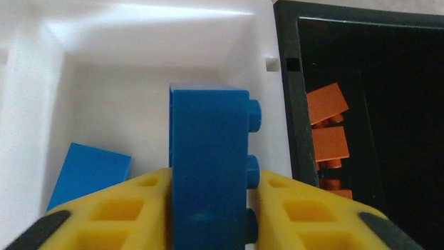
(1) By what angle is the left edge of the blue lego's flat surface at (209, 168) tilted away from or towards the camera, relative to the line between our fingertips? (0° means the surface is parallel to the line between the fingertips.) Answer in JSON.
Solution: {"direction": "towards", "degrees": 9}
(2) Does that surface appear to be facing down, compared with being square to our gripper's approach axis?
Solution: no
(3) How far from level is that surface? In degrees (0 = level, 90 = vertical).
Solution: 24 degrees
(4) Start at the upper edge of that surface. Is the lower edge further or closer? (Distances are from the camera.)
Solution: further
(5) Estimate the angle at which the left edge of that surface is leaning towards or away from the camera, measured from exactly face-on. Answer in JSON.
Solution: {"direction": "towards", "degrees": 9}
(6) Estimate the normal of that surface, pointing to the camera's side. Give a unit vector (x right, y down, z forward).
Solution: [0.18, 0.27, -0.95]
